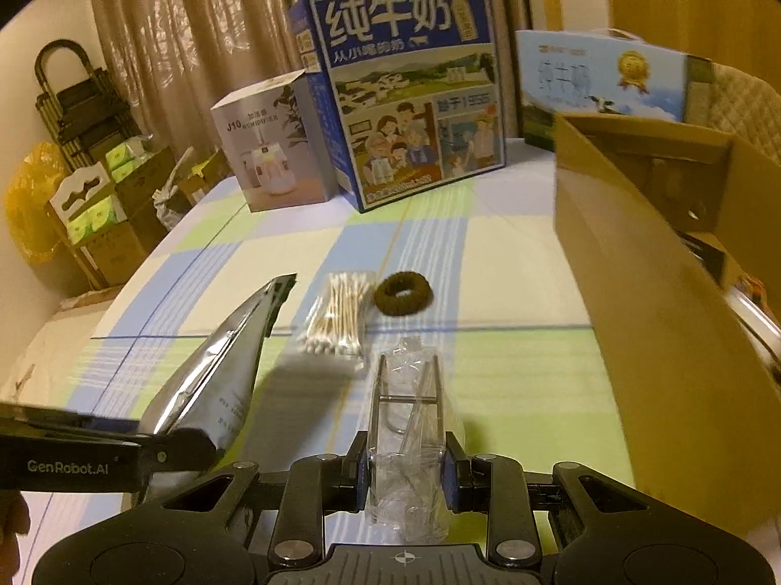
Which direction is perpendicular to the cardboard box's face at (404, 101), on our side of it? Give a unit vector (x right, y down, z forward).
x=0.38, y=0.53, z=-0.76
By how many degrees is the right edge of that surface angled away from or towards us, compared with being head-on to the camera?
Away from us by 24°
